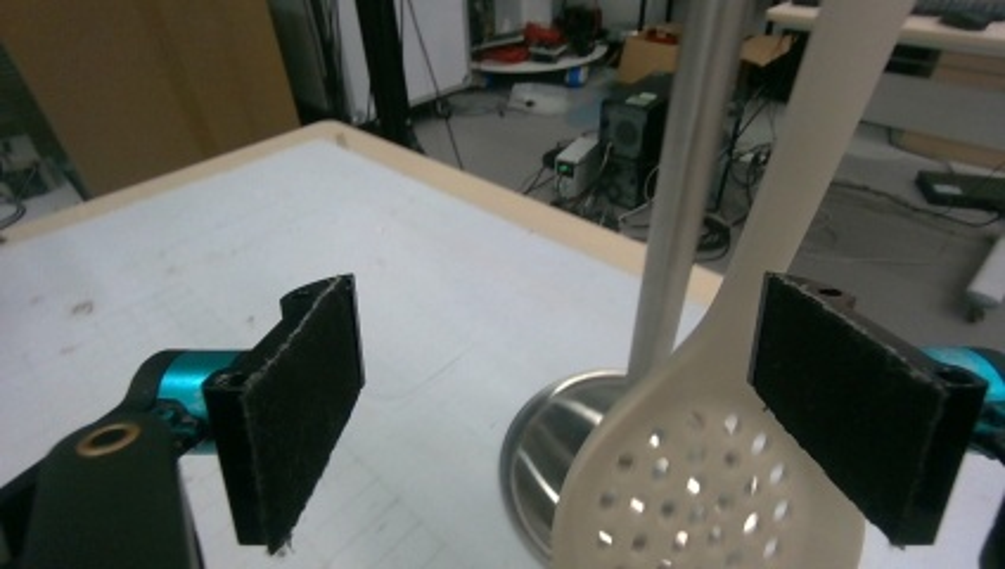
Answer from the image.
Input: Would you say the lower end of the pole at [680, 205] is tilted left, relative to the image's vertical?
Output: Yes
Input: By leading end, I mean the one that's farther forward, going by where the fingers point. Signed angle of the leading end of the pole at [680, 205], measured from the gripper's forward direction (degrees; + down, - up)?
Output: 69
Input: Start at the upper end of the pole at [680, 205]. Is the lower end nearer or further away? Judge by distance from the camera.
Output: Further away
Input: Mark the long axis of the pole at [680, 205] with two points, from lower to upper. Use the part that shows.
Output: [646, 384] and [718, 0]
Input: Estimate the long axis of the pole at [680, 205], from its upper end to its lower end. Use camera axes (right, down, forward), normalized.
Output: (0.06, 0.77, 0.64)
